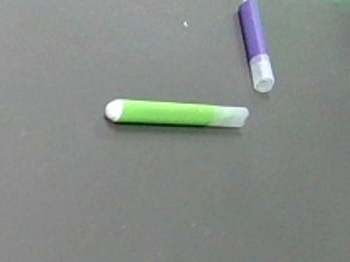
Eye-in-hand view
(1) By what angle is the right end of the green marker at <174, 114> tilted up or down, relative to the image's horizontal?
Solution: down by 3°
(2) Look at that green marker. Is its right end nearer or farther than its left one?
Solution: farther
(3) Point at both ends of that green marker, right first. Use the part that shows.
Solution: <247, 118> and <105, 110>
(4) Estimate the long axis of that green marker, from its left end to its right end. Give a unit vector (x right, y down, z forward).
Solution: x=0.71, y=0.08, z=0.70
